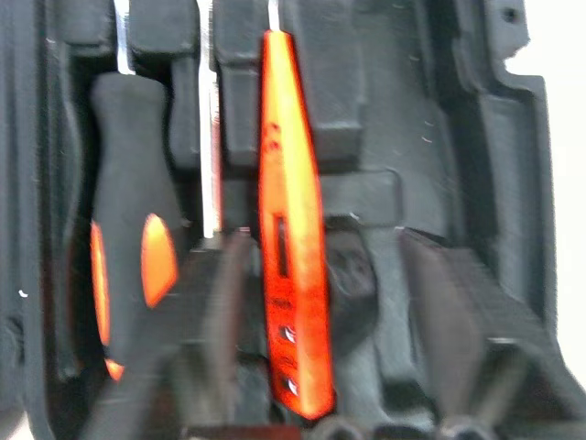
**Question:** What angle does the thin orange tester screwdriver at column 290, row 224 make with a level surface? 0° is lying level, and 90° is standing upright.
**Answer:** 2°

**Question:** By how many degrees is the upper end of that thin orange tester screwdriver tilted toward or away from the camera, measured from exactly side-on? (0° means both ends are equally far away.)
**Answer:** away from the camera by 5°

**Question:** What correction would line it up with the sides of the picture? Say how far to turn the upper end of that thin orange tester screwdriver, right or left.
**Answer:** turn it right by 3°

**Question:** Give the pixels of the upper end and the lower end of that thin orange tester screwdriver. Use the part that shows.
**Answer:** column 279, row 29 and column 302, row 421

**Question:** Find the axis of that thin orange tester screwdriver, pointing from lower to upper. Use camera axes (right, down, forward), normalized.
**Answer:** [-0.06, -1.00, 0.08]

